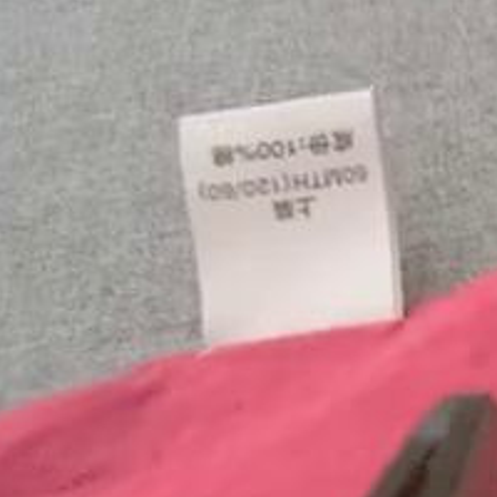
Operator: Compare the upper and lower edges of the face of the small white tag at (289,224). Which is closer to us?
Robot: Lower.
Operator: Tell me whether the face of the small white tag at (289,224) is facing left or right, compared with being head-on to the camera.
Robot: Left.
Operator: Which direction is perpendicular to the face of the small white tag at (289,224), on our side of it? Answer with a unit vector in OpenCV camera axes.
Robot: [-0.39, -0.16, -0.90]
